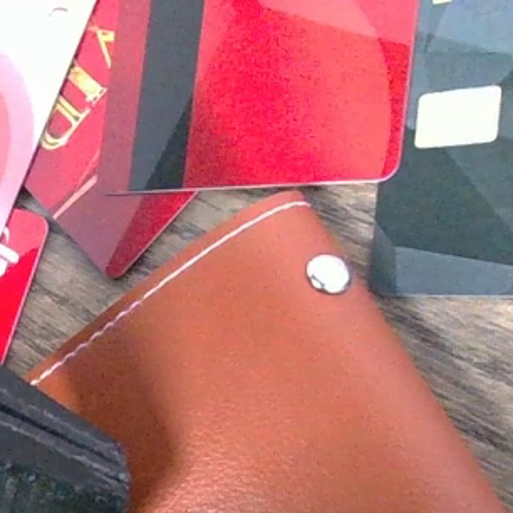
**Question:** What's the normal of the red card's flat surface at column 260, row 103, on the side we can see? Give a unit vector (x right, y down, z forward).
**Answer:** (-0.26, -0.26, -0.93)

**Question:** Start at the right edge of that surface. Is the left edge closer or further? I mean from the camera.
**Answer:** further

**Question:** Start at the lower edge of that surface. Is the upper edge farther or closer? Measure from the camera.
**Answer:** farther

